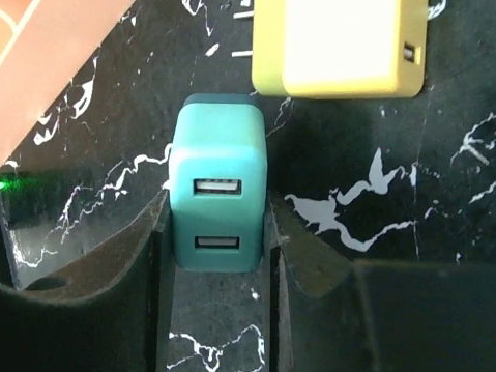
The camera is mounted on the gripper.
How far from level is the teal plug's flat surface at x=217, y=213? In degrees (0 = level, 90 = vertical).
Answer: 44°
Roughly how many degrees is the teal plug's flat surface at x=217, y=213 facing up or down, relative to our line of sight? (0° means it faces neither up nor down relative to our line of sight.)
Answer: Down by 28°
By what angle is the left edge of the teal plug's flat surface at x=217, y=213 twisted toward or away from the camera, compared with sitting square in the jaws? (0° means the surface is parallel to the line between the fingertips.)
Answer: 0°
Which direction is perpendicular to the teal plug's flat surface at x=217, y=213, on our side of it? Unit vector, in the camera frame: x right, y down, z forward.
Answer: [0.02, 0.41, -0.91]
